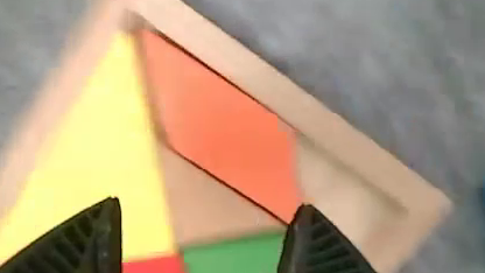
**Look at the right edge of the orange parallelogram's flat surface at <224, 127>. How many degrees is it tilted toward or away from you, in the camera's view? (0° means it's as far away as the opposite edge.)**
8 degrees away from me

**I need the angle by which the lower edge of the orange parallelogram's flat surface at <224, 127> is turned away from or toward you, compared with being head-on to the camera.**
15 degrees away from me

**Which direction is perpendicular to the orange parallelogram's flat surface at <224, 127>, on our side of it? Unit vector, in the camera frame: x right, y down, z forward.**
x=0.17, y=0.28, z=-0.95

